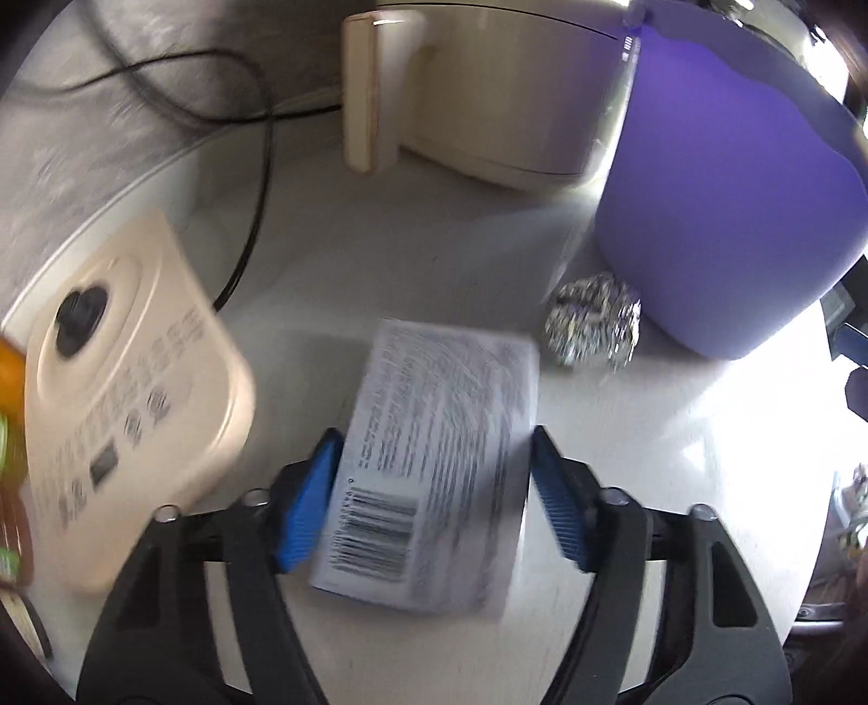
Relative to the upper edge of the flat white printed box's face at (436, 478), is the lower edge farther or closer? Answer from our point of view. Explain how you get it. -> Normal (right, down, forward): [0.05, -0.50, -0.87]
Result: closer
